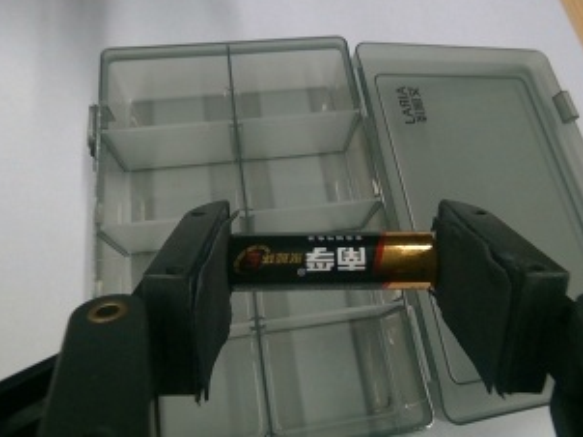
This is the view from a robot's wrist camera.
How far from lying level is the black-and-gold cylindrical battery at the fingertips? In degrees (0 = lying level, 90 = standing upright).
4°
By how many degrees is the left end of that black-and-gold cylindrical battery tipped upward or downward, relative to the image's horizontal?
1° downward
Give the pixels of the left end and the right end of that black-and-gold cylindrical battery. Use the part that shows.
(x=228, y=263) and (x=435, y=260)
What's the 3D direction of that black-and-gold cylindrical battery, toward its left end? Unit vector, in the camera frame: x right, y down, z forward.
(-1.00, 0.01, 0.00)
